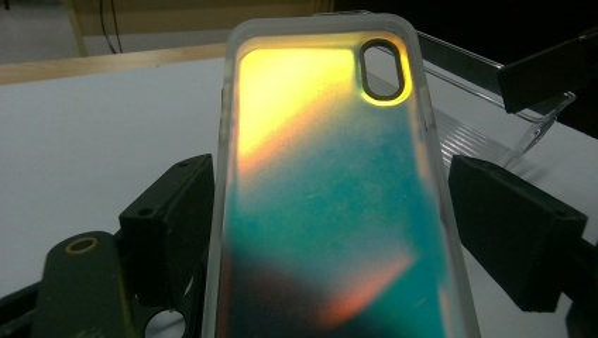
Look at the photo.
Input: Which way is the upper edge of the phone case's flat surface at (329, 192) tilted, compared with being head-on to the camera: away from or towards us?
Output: Away from us.
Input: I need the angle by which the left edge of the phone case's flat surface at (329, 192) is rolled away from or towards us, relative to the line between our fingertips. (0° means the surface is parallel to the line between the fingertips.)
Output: Away from us by 1 deg.
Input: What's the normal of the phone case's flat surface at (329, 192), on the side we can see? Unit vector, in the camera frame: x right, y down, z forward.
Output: [-0.02, -0.34, -0.94]
